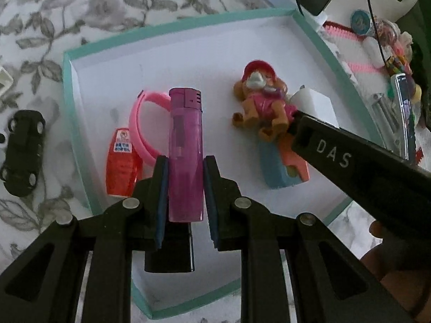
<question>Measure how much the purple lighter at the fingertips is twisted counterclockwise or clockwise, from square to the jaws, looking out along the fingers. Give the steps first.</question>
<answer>Ends: upper (186, 87); lower (186, 222)
Axis, lower to upper (right, down, forward): (-0.03, -0.99, 0.10)
Fingers: (-0.15, -0.49, 0.86)
Result: 0 degrees.</answer>
